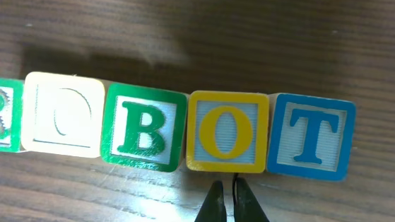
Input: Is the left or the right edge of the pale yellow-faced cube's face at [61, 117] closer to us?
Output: the right edge
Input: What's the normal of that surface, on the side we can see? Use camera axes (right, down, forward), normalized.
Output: [-0.12, 0.05, -0.99]
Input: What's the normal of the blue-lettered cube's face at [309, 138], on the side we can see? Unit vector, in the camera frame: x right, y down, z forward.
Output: [-0.13, 0.03, -0.99]
